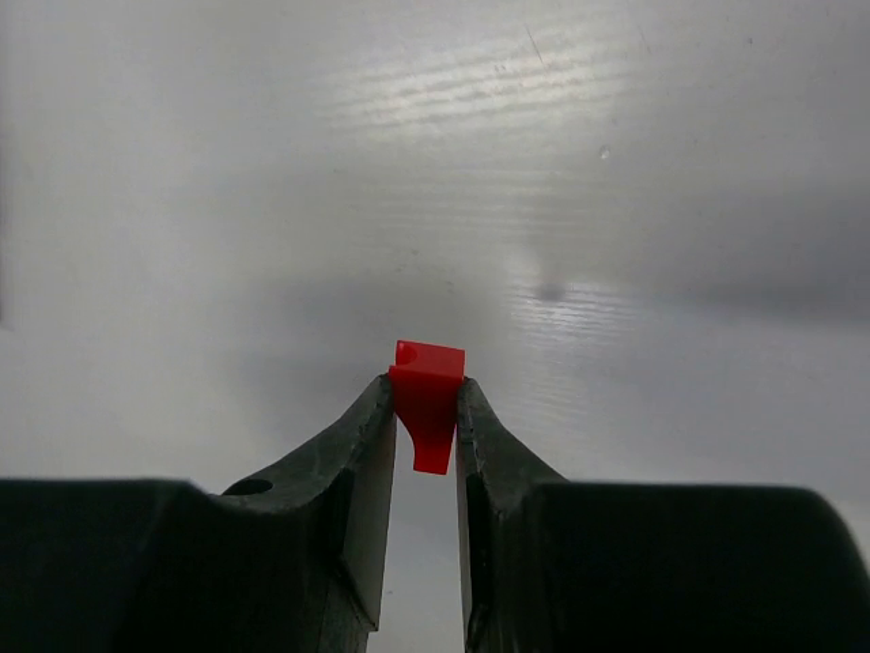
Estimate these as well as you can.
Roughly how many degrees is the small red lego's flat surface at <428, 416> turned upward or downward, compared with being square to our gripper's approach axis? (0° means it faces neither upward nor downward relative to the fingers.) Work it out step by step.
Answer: Normal (right, down, forward): [-0.07, 0.52, -0.85]
Fingers: [0.02, -0.77, 0.64]
Result: Up by 19 degrees.
